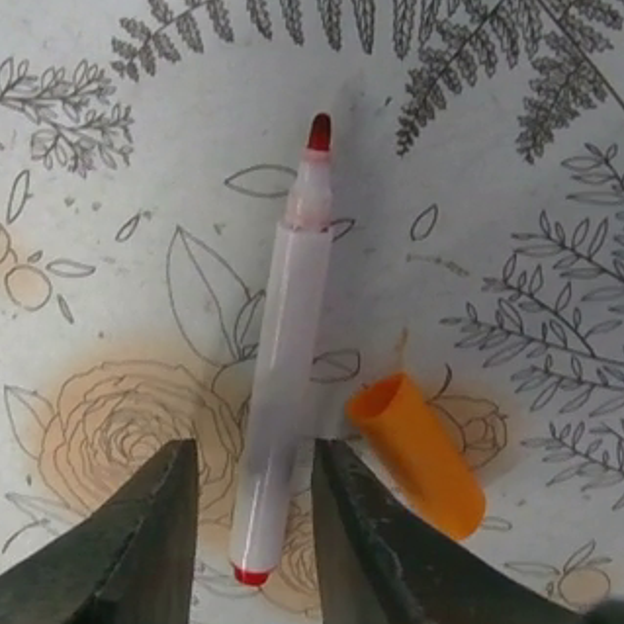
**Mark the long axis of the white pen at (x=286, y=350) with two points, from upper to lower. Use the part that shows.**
(x=323, y=114) and (x=249, y=585)

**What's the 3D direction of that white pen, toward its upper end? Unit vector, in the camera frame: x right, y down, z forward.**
[0.15, -0.92, -0.36]

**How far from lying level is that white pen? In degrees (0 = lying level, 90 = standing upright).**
2 deg.

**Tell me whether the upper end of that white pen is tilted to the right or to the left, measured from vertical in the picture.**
Right.

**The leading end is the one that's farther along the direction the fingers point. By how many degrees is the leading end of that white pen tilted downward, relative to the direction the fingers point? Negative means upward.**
-64

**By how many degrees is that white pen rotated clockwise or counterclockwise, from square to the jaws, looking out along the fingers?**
CW by 9 deg.

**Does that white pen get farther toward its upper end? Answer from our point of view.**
No.

